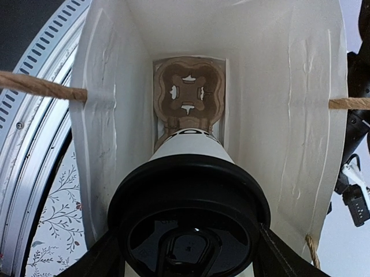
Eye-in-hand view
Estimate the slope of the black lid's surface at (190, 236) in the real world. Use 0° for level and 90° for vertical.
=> 32°
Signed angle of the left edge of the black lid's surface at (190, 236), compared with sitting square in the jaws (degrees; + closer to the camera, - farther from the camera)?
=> -1
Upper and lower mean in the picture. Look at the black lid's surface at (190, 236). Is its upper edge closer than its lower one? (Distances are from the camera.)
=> yes
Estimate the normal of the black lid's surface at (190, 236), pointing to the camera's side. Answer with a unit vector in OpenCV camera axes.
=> x=-0.02, y=0.25, z=-0.97
